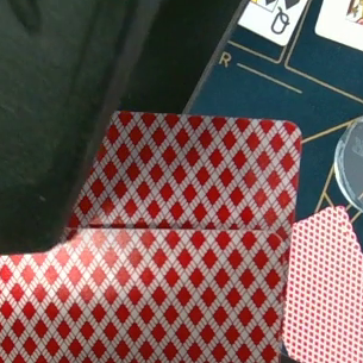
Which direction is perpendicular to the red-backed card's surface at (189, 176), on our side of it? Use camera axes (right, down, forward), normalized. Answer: (0.13, -0.16, -0.98)
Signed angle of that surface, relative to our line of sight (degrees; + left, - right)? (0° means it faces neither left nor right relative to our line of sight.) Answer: -9
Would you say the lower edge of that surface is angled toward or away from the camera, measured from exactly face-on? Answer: toward
